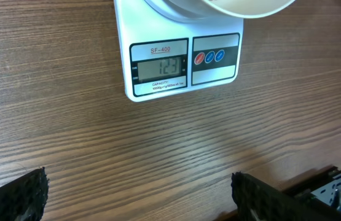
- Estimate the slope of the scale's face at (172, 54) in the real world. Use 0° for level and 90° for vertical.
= 7°
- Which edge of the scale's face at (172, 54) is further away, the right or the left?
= Right
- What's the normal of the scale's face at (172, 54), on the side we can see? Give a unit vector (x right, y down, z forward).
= x=0.48, y=0.35, z=-0.80
